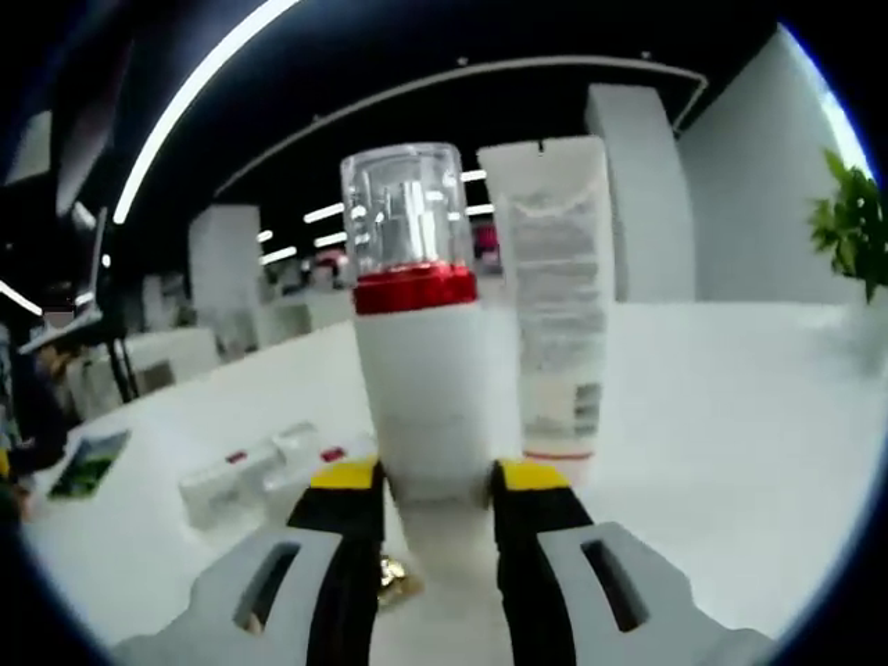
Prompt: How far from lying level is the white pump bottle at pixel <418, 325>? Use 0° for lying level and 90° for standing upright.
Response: 86°

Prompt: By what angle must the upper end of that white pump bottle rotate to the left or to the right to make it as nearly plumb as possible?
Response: Turn it 2° right

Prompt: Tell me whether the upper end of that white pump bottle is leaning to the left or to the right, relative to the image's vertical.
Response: Left

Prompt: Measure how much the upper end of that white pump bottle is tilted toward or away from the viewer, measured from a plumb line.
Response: 3° away

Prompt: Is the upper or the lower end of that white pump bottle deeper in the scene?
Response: Lower

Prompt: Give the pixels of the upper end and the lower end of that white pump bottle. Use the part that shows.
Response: <393, 145> and <449, 503>

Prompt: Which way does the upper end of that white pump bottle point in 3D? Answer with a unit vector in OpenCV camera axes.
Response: (-0.14, -0.98, -0.16)

